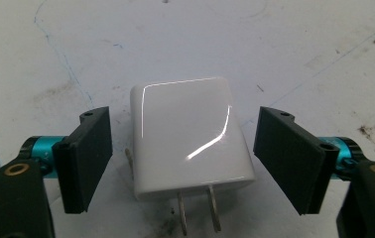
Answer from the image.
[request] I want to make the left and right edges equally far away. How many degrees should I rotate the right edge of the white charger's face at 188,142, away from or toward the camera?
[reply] Turn it 4° toward the camera
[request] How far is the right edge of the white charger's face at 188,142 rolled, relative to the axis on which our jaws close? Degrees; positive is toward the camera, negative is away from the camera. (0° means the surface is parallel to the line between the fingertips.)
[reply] 2
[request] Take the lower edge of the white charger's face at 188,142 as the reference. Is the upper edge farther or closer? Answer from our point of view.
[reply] Farther
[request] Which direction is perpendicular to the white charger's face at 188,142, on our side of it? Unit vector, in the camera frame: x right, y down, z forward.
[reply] (0.06, -0.43, -0.90)
